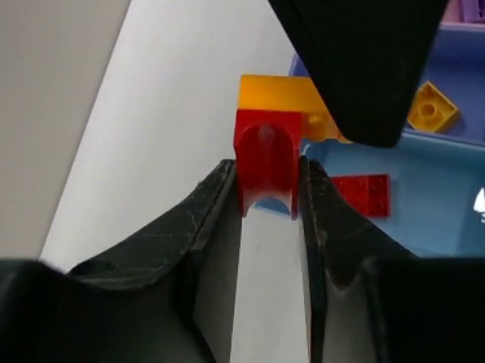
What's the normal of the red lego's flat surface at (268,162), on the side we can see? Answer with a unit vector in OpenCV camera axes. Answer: [-0.06, 0.63, -0.78]
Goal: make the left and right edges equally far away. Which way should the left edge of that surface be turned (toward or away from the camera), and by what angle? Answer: Turn it toward the camera by 1°
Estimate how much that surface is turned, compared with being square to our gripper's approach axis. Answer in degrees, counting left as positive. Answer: -1
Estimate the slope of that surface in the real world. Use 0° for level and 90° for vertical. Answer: 55°
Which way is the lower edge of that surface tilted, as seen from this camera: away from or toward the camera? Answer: Away from the camera
